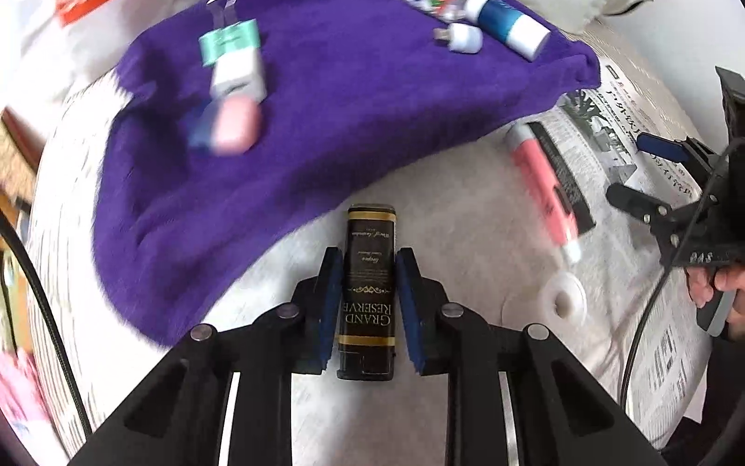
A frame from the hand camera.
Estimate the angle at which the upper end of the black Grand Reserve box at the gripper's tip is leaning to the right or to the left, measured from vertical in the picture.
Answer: 3 deg right
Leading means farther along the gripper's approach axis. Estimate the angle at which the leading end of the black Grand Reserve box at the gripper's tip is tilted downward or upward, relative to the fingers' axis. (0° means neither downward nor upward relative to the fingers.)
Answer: 45 deg up
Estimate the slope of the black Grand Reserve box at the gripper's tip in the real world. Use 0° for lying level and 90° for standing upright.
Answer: 3 deg
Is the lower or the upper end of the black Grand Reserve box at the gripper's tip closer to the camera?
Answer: Lower
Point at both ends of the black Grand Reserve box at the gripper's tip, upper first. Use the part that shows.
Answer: column 371, row 204 and column 363, row 381
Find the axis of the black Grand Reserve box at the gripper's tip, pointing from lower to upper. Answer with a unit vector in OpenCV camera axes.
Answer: x=0.04, y=-0.94, z=0.35
